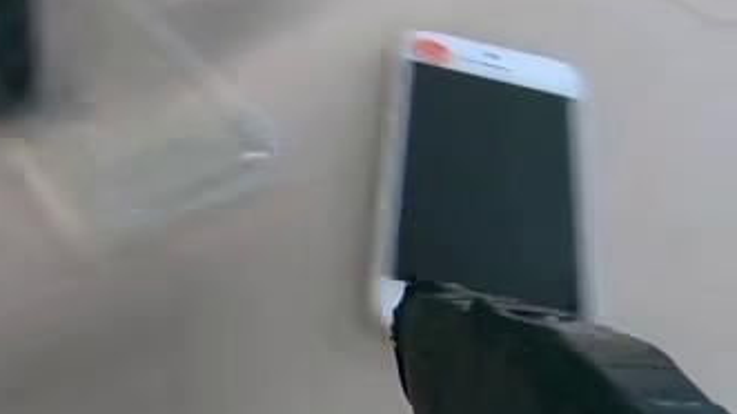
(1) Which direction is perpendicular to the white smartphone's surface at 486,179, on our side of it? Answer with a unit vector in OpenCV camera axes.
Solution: (0.30, -0.61, -0.73)
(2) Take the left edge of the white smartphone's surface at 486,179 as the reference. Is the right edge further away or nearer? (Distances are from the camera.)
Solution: further away
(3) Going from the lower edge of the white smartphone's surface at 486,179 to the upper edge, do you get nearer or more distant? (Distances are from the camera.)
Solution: more distant
